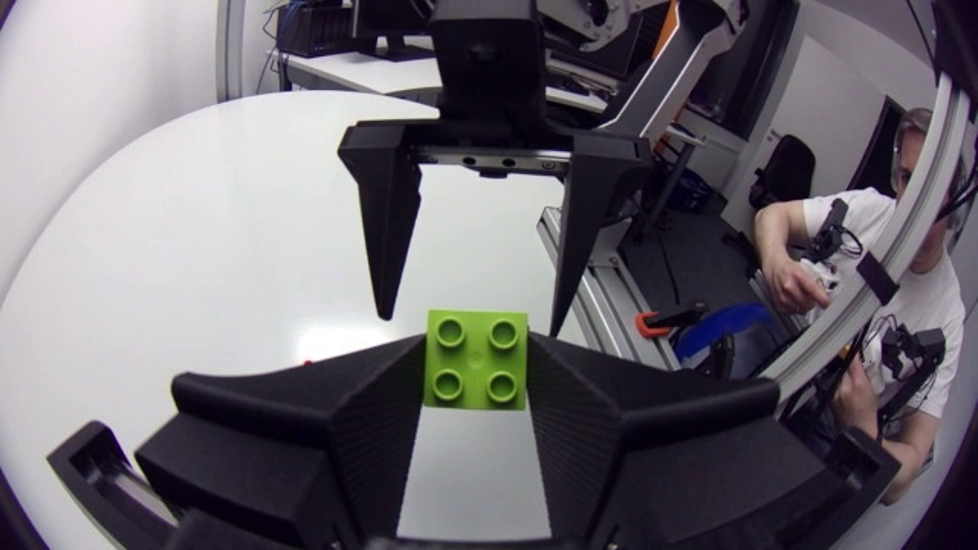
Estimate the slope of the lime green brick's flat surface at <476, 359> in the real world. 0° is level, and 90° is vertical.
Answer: 34°
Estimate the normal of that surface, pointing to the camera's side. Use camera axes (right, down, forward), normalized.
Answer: x=0.02, y=-0.23, z=-0.97
